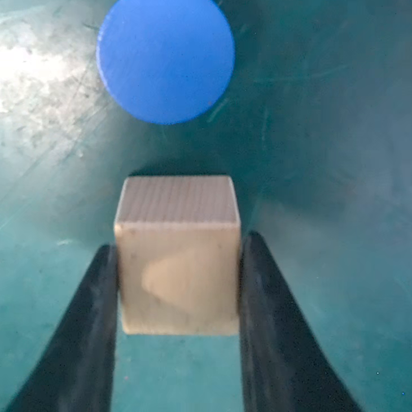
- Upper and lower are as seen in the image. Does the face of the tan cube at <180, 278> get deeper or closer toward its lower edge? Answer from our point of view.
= deeper
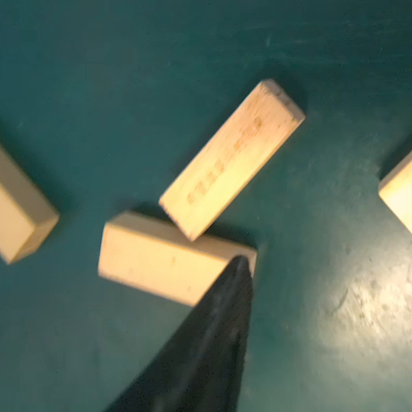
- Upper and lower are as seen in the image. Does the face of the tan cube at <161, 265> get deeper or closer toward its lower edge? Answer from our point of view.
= deeper
